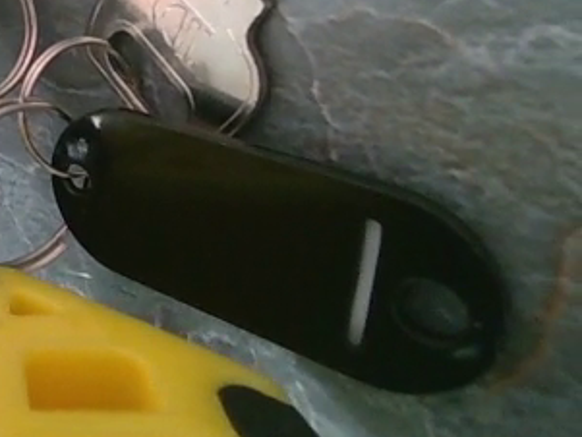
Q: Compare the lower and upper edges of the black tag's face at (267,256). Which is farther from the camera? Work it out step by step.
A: Normal (right, down, forward): [-0.46, 0.33, -0.82]
Result: lower
